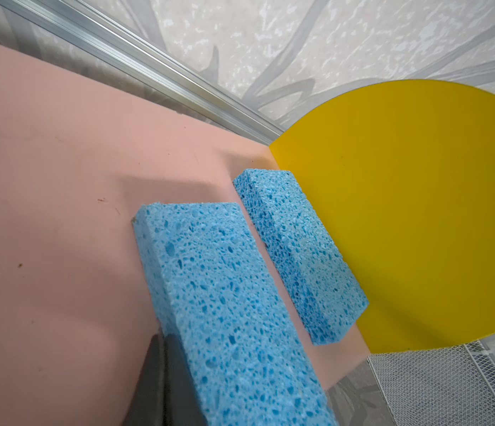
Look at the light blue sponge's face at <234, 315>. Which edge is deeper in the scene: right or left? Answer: Right.
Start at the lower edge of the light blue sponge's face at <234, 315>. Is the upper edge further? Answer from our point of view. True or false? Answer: True.
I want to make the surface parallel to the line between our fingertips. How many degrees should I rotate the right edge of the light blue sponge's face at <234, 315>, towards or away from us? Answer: Turn it towards us by 21 deg.
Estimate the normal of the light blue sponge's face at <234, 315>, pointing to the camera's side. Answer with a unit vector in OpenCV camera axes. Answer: (0.59, -0.58, -0.57)
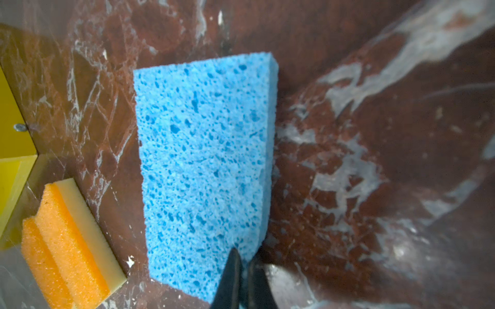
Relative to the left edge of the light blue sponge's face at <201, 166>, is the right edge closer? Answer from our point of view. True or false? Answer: True.
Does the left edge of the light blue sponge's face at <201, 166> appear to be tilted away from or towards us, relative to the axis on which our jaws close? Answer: Away.
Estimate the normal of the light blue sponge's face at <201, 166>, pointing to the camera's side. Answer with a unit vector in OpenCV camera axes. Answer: (-0.35, 0.15, -0.93)
